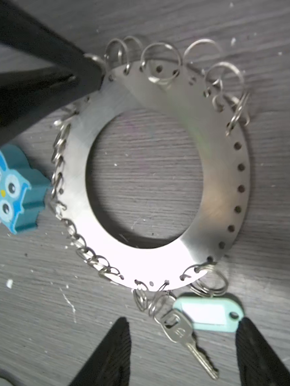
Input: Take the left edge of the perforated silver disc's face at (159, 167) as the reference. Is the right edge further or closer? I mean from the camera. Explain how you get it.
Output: Normal (right, down, forward): [-0.52, 0.11, -0.85]
Result: Closer.
